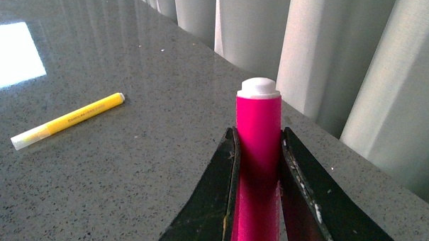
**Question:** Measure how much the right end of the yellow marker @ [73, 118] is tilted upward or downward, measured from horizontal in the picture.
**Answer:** Up by 24 degrees

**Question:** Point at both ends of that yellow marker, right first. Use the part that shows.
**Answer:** [123, 96] and [13, 144]

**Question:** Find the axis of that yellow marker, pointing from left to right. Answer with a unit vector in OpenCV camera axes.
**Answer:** (0.76, -0.45, 0.46)

